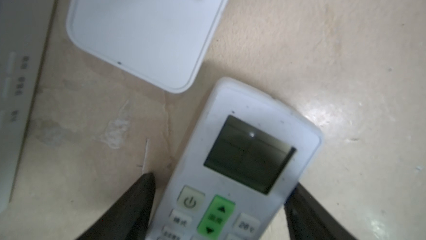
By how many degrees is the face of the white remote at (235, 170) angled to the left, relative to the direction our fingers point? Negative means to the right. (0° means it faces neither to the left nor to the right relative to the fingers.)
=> 0
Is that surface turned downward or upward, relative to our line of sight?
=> down
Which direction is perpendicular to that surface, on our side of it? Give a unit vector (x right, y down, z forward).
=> (-0.01, 0.34, -0.94)
